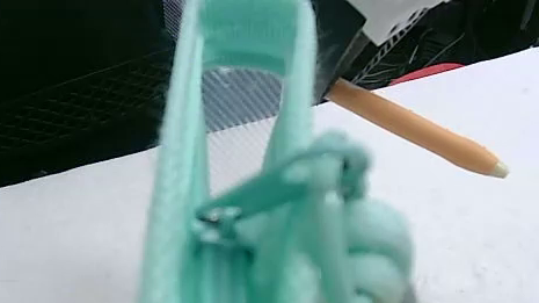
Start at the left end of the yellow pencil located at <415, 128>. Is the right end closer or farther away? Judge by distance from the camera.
closer

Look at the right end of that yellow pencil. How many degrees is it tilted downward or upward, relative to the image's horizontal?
down by 26 deg

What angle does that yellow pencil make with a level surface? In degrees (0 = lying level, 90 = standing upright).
11 deg

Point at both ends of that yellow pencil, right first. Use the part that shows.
<507, 173> and <330, 88>

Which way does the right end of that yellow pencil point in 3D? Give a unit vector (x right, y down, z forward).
[0.80, 0.46, -0.38]

